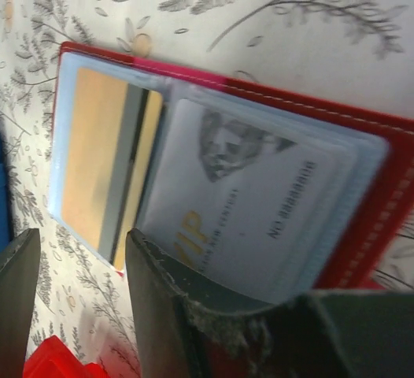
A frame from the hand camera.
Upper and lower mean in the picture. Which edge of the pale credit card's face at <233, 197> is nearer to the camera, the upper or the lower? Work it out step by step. Normal (right, down, forward): [-0.58, 0.15, -0.80]
Result: the upper edge
